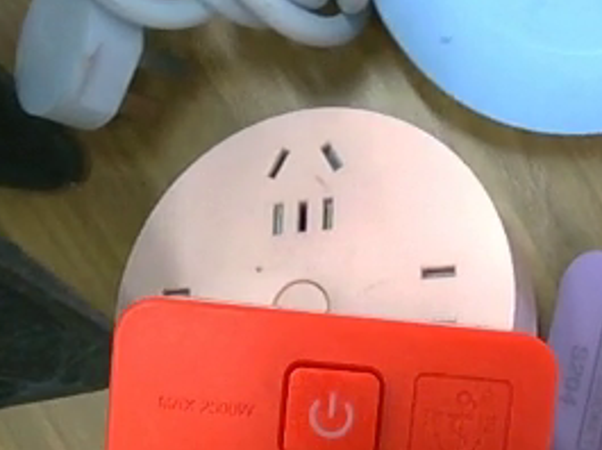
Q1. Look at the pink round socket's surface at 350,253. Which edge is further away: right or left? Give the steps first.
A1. Normal (right, down, forward): (-0.34, -0.37, -0.87)
Result: Left.

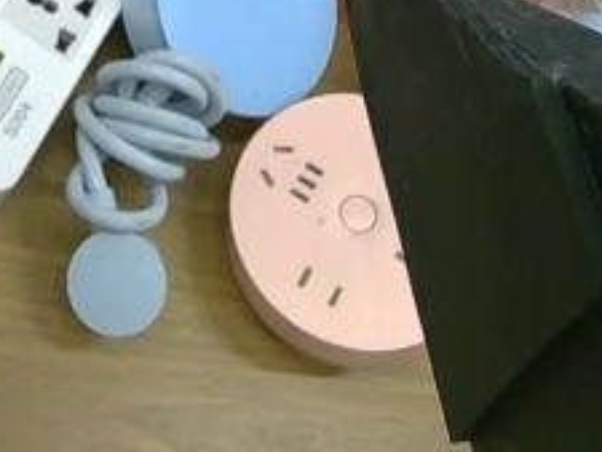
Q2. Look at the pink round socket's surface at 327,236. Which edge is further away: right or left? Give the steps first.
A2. Normal (right, down, forward): (0.11, -0.29, -0.95)
Result: Right.

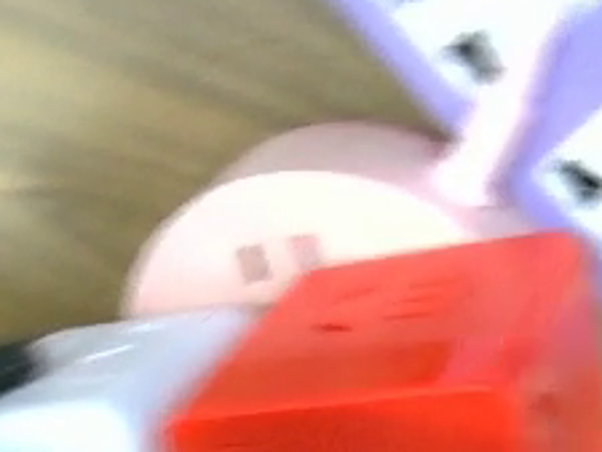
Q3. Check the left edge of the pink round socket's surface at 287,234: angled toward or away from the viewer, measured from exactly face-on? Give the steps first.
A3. Normal (right, down, forward): (-0.33, 0.17, -0.93)
Result: Away.

